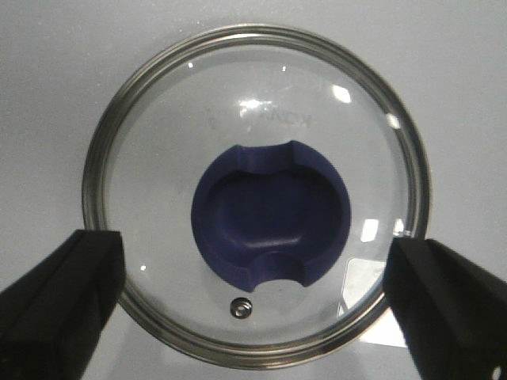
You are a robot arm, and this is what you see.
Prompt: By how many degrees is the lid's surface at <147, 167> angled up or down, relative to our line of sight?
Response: 3° down.

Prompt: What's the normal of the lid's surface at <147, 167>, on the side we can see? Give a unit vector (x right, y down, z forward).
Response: x=0.04, y=0.10, z=-0.99

